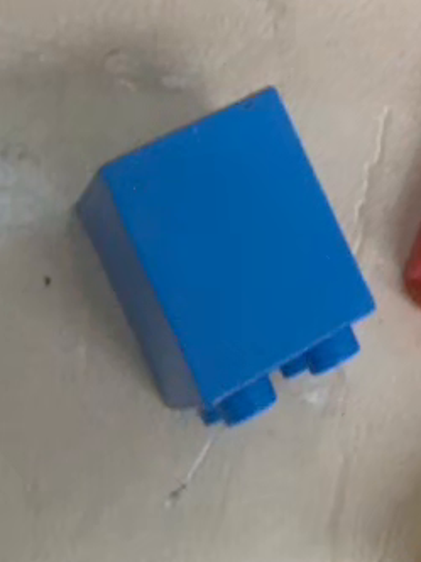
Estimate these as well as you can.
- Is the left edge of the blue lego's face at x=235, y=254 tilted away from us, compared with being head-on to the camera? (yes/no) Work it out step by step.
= Normal (right, down, forward): (0.20, -0.11, -0.97)
Result: No.
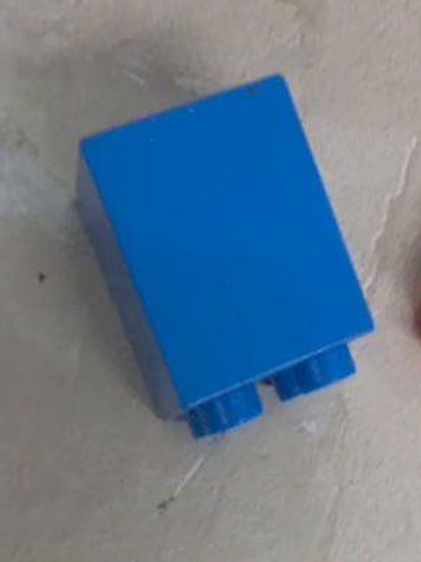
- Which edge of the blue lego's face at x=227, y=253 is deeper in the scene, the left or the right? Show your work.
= Normal (right, down, forward): (0.13, -0.18, -0.98)
Result: Right.
